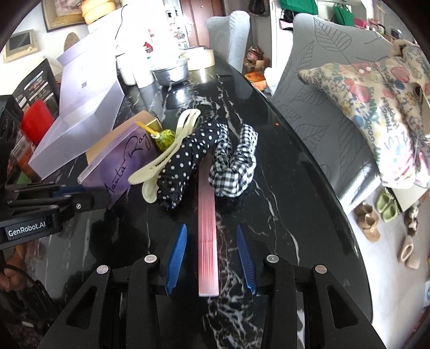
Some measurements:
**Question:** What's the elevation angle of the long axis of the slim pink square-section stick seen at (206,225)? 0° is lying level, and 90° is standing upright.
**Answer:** 4 deg

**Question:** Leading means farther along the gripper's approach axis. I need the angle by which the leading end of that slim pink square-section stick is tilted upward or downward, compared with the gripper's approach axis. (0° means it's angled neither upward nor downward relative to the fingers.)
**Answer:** upward by 44 deg

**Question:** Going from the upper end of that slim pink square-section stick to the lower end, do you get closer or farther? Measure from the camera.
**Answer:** closer

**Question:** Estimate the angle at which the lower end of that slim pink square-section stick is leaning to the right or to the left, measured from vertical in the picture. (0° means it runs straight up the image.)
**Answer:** to the right by 2 deg

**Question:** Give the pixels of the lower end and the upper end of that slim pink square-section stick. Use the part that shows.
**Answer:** (210,296) and (204,153)

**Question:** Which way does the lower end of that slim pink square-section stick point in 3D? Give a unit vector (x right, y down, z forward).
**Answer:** [0.06, 0.83, -0.56]

